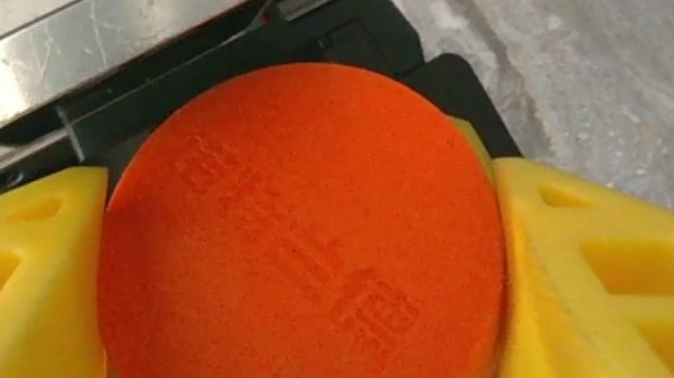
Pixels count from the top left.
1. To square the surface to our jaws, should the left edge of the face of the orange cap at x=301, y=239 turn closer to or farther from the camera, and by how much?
turn it closer to the camera by 4 deg
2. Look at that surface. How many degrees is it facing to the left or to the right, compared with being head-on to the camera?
left by 4 deg
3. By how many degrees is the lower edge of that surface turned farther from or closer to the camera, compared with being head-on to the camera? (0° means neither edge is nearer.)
closer by 15 deg
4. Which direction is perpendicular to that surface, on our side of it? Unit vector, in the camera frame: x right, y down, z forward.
x=-0.03, y=-0.31, z=-0.95
